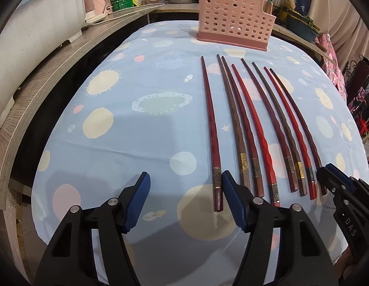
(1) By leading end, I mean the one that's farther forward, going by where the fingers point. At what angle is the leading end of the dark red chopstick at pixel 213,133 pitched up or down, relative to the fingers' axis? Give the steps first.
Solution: Ends: upper 202,56; lower 218,211
Axis, lower to upper (right, down, forward): (0.01, -0.89, 0.46)
Fingers: (-0.01, -0.31, 0.95)
Result: 44° up
